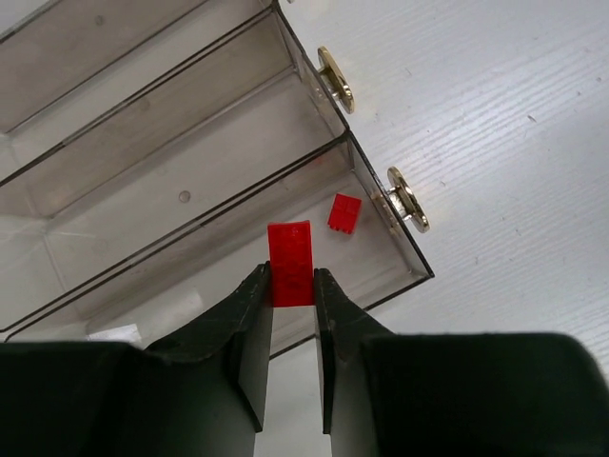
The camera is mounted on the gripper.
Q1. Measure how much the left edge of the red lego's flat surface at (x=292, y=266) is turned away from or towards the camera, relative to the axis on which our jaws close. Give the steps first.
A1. Normal (right, down, forward): (0.00, 0.15, -0.99)
Line between the fingertips: (1.00, -0.01, -0.01)
Result: Towards by 1 degree.

